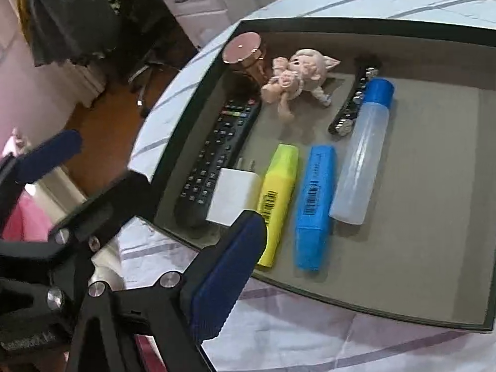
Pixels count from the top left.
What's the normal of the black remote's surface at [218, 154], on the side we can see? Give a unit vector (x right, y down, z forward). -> (-0.45, -0.41, -0.79)
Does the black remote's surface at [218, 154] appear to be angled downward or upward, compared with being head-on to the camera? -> Up.
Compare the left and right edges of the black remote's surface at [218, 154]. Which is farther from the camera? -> Left.
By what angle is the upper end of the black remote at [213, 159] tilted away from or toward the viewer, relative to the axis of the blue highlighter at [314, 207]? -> 7 degrees toward.
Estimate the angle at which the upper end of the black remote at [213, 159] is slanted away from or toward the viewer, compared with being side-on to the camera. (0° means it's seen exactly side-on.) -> 14 degrees away.
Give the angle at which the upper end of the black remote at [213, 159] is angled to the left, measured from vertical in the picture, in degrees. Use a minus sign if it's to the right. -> -28
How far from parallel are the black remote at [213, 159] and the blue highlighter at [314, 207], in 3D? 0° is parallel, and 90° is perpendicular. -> 12 degrees.
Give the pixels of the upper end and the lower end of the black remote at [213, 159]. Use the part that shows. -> [251, 93] and [181, 227]
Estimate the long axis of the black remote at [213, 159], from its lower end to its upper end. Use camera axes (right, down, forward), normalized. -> (0.43, -0.88, 0.21)
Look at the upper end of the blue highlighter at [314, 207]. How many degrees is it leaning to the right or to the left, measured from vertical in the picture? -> 8 degrees right.
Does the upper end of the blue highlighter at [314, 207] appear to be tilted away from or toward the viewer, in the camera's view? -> Away.
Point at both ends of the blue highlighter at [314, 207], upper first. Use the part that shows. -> [324, 144] and [306, 270]
